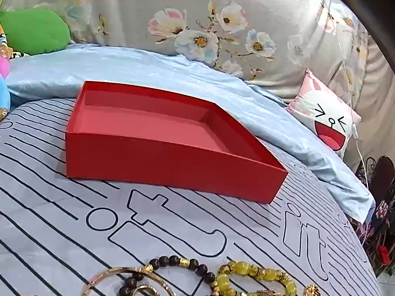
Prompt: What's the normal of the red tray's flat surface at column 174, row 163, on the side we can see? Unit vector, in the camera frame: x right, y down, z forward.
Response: [0.26, 0.48, -0.84]

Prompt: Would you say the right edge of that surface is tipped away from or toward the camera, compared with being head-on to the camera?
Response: away

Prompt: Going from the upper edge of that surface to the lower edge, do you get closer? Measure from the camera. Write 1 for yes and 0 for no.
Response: 0

